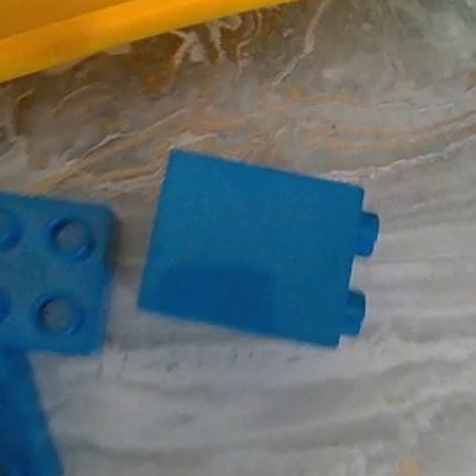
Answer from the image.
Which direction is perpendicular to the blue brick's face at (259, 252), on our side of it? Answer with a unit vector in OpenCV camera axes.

x=0.07, y=-0.11, z=-0.99

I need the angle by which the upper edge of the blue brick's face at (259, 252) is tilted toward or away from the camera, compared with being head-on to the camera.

5 degrees away.

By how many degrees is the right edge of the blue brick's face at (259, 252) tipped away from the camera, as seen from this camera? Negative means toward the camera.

6

